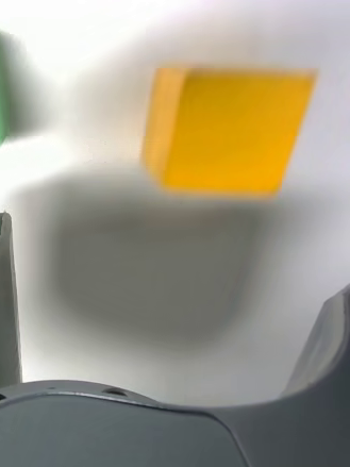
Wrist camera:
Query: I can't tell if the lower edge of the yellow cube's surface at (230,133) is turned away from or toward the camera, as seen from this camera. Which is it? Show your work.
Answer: Normal (right, down, forward): (0.25, 0.41, -0.88)
Result: away from the camera
